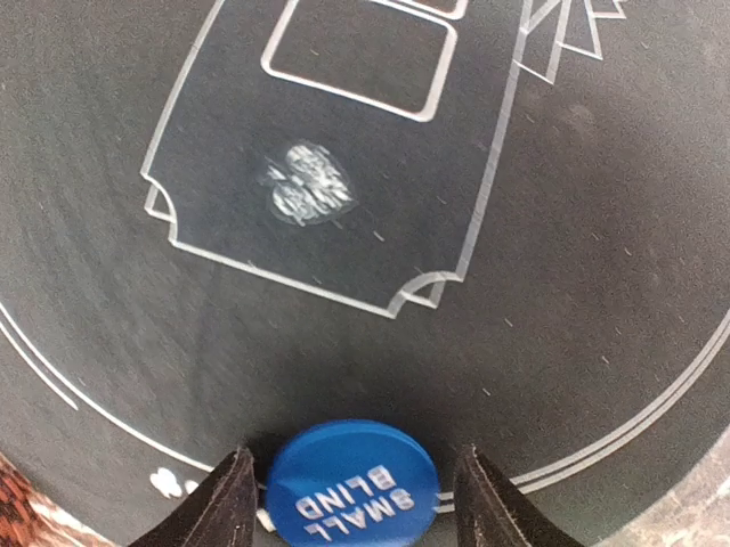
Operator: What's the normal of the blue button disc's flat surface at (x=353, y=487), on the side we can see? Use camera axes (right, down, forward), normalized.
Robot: (0.09, -0.04, -1.00)
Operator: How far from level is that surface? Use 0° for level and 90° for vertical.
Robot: 5°
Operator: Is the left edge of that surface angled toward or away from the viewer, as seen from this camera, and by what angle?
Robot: 4° toward
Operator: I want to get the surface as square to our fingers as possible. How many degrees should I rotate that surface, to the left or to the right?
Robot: turn it 5° left
